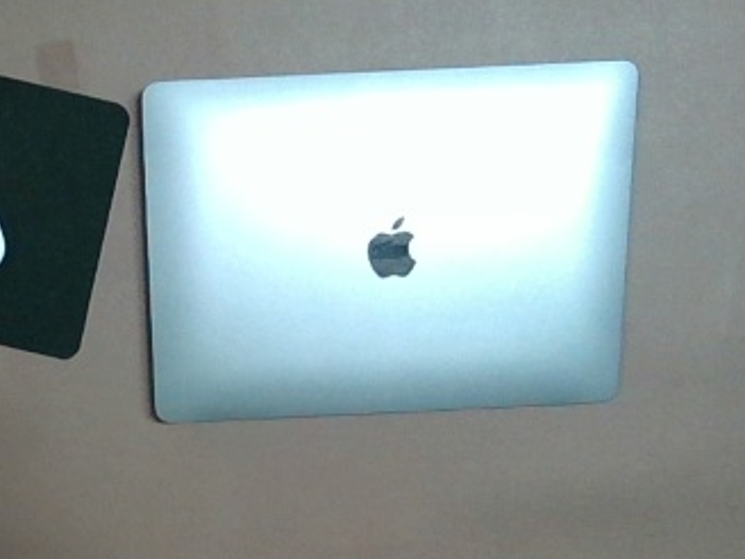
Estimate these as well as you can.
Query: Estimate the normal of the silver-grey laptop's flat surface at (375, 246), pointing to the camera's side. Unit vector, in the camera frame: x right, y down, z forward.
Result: (0.28, 0.04, -0.96)
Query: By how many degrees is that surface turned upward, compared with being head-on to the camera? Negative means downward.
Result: 0
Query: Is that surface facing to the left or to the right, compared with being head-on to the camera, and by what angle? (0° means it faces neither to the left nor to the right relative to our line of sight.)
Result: right by 16 degrees
